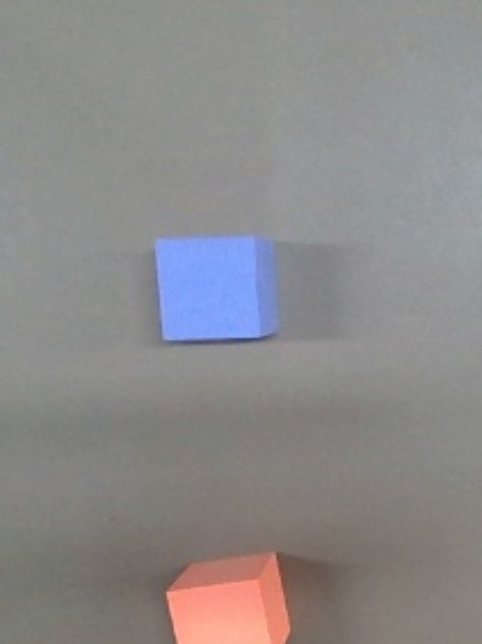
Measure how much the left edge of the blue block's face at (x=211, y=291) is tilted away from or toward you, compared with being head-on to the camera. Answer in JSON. {"direction": "away", "degrees": 15}
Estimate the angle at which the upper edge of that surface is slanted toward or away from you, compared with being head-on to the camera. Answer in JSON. {"direction": "toward", "degrees": 1}
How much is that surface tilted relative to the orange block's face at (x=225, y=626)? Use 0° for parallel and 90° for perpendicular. 2°
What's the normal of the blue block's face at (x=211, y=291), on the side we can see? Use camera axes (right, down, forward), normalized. [-0.22, 0.06, -0.97]
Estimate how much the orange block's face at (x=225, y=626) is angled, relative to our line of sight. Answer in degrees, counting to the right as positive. -14
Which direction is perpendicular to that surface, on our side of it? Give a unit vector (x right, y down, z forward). [-0.22, 0.02, -0.98]
